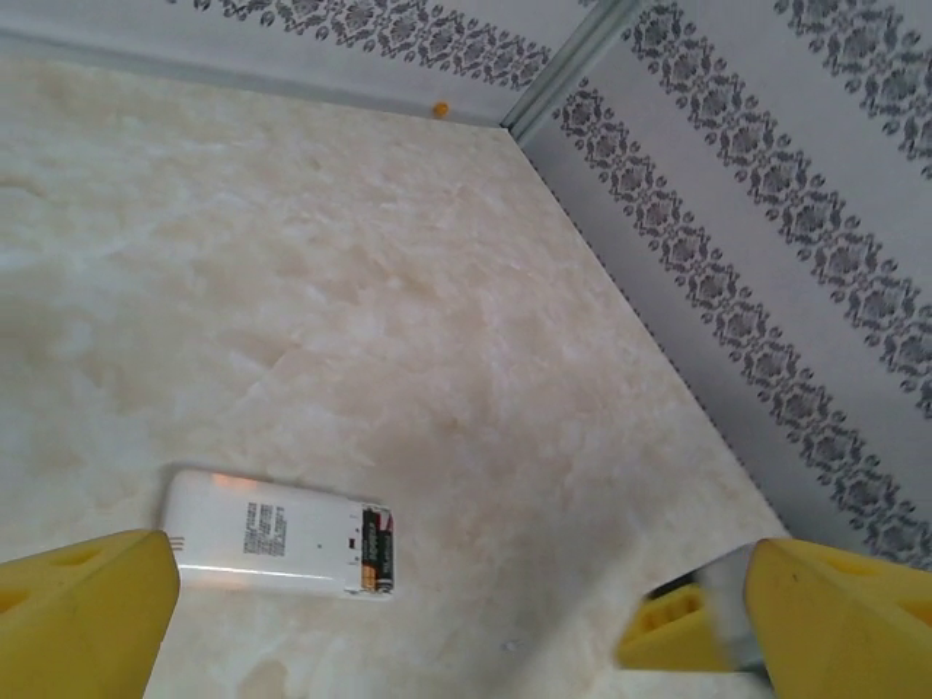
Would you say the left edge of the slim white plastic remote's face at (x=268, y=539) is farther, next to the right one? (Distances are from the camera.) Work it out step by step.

Normal (right, down, forward): (0.58, -0.52, -0.62)
Result: no

